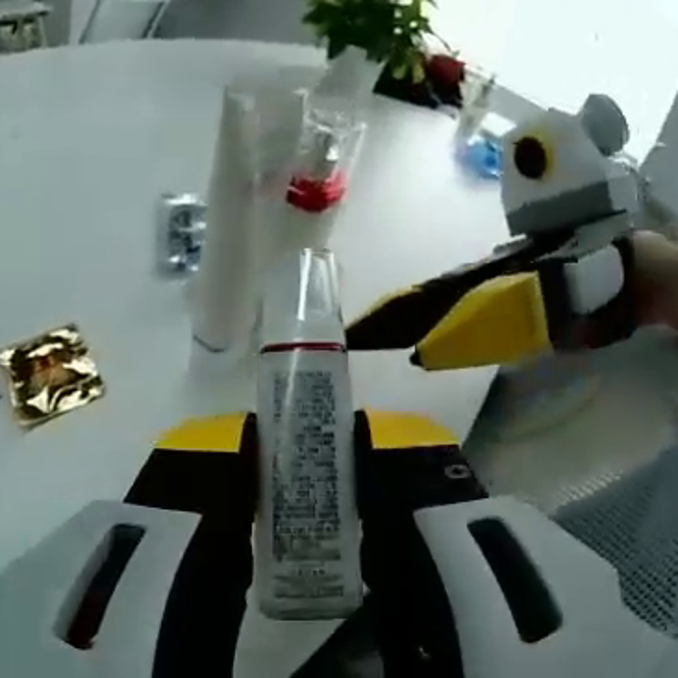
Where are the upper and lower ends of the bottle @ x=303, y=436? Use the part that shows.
x=298, y=249 and x=306, y=618
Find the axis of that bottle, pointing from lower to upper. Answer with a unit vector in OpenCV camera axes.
[-0.08, -0.89, 0.45]
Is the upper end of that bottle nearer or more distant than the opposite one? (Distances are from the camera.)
More distant.
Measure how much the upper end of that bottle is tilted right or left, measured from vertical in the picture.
1 degree left.
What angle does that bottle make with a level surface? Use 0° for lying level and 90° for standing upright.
11 degrees.
